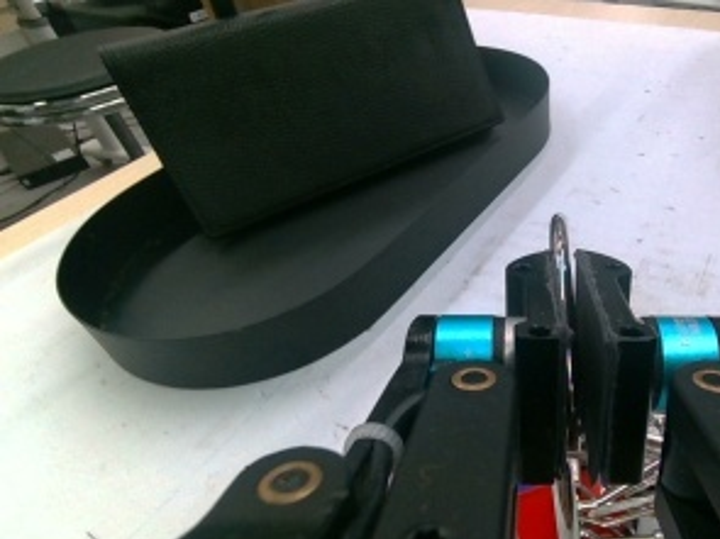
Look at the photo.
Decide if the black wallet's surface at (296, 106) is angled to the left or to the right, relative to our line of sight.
To the right
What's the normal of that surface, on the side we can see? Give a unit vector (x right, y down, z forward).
[0.25, 0.13, -0.96]
